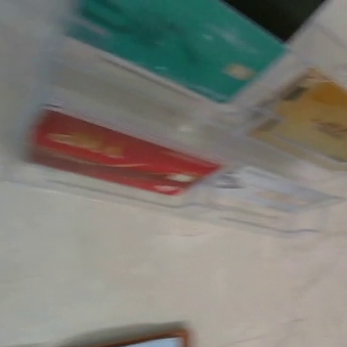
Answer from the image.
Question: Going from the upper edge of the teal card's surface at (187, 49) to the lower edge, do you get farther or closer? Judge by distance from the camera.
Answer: farther

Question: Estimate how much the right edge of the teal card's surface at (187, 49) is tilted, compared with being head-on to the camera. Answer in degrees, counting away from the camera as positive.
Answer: 4

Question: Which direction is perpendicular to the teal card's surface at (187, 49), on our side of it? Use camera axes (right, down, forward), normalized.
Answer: x=0.07, y=0.87, z=-0.49

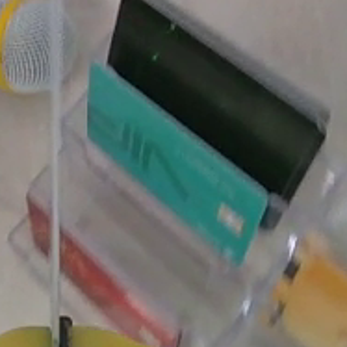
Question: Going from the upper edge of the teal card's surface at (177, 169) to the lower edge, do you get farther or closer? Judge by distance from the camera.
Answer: farther

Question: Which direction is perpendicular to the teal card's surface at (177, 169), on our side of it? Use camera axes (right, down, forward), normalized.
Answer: x=-0.65, y=0.54, z=-0.53

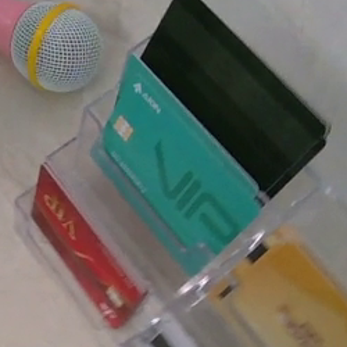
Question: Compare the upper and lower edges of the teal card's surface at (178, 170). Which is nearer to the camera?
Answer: the upper edge

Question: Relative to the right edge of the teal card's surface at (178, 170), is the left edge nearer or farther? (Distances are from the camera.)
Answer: farther

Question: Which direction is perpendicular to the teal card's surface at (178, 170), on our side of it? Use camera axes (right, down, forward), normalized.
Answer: x=-0.65, y=0.21, z=-0.73

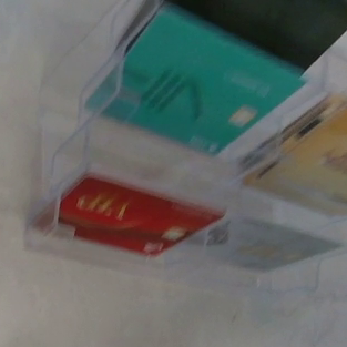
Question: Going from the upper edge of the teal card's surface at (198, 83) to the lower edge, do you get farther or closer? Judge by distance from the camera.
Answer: farther

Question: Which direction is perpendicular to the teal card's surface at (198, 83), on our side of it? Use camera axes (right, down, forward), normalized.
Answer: x=0.28, y=0.75, z=-0.60

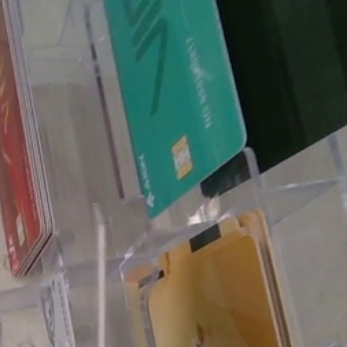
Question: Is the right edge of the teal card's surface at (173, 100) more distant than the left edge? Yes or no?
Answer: no

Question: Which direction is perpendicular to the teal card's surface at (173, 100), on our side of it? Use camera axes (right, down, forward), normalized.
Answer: x=-0.82, y=-0.01, z=-0.58

